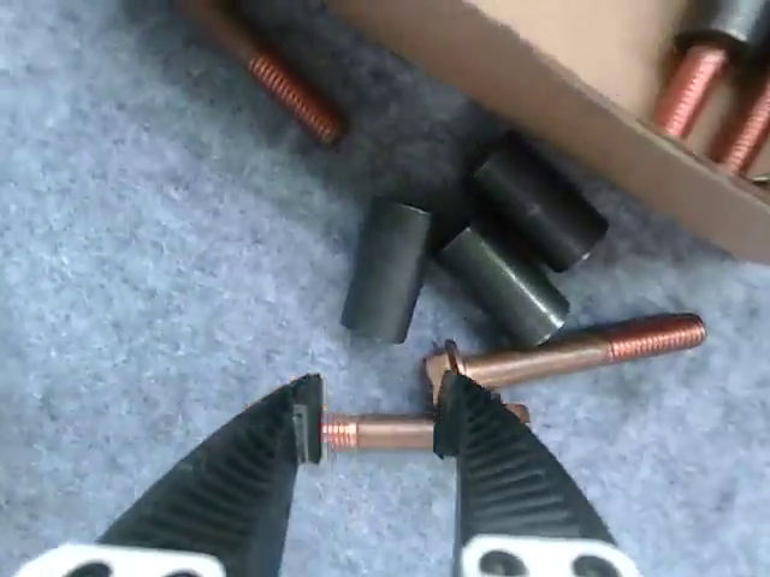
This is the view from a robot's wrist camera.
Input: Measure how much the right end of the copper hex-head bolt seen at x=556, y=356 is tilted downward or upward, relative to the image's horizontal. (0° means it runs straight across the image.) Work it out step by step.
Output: Ends: right x=705, y=328; left x=427, y=380
Result: Up by 11°
